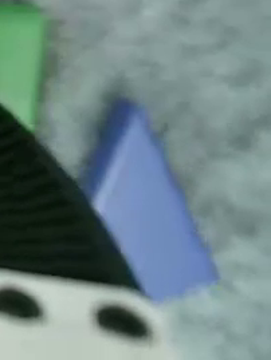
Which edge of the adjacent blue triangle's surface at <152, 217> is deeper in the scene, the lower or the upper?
lower
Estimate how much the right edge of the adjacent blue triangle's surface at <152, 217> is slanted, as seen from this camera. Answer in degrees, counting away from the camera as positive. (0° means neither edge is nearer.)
25
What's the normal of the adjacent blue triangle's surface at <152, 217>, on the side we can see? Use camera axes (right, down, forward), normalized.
[0.36, 0.44, -0.82]
